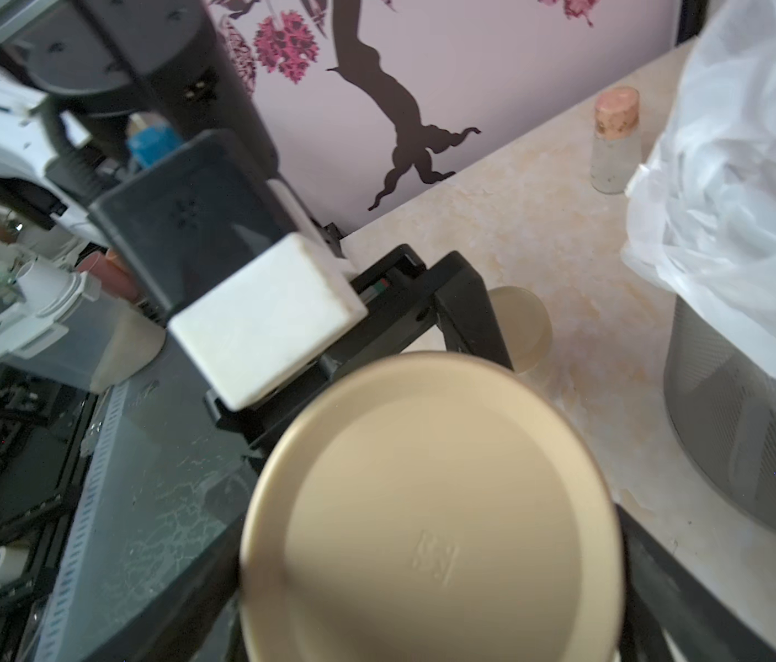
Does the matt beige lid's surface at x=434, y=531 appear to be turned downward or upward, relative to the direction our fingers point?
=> Upward
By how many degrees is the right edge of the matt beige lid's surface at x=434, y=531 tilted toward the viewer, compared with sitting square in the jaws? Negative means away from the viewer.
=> 3
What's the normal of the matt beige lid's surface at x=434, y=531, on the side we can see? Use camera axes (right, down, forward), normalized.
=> (-0.17, -0.20, -0.97)
